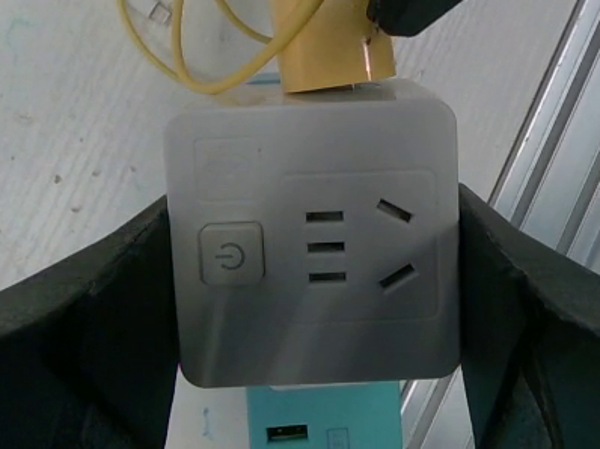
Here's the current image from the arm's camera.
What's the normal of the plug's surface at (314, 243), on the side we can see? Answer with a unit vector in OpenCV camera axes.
[-0.06, 0.28, -0.96]

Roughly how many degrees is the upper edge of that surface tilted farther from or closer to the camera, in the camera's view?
18° closer to the camera.

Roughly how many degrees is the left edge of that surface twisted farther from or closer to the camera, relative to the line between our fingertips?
1° closer to the camera.

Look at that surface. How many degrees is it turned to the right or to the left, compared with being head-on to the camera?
2° to the left.

